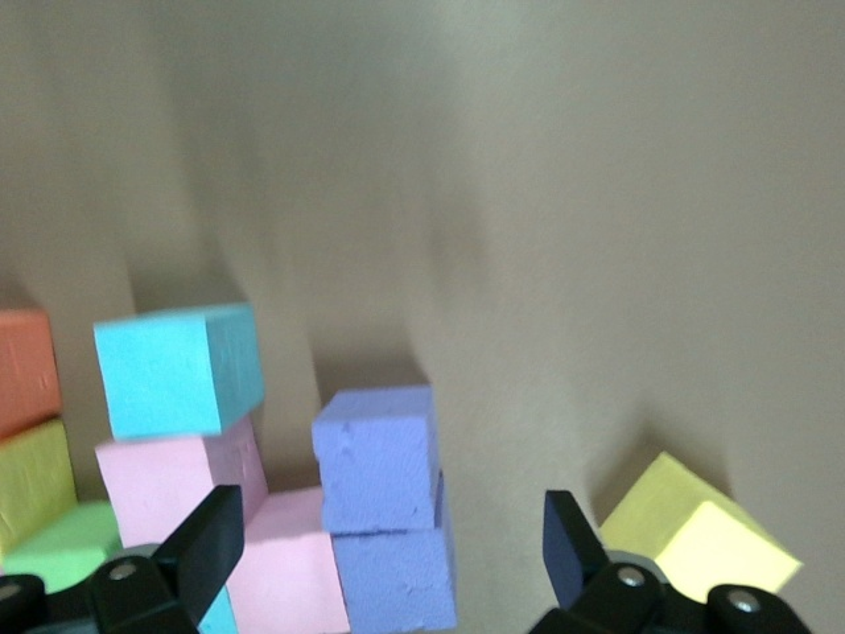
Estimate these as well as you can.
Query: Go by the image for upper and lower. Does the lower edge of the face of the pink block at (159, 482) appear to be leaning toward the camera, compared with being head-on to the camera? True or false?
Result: false
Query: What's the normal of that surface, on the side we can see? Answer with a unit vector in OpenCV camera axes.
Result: x=-0.06, y=0.13, z=-0.99
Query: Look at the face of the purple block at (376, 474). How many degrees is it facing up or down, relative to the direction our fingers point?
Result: down by 2 degrees
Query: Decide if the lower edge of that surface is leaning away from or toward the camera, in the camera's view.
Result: away from the camera
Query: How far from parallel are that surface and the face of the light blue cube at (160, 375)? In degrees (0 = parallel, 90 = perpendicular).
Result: 1 degree
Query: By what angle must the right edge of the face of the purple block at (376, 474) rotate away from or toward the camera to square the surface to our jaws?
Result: 0 degrees
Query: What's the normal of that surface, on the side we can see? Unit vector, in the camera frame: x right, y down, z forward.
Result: x=-0.01, y=0.12, z=-0.99
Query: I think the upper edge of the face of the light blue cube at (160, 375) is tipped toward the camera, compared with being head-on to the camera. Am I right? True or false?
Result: true
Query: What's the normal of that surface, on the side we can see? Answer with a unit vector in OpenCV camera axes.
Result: x=-0.03, y=0.12, z=-0.99
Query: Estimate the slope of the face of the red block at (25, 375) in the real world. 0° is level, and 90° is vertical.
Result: 89 degrees
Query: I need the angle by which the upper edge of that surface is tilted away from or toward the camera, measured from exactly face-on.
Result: away from the camera by 2 degrees
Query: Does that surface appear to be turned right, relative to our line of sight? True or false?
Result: true
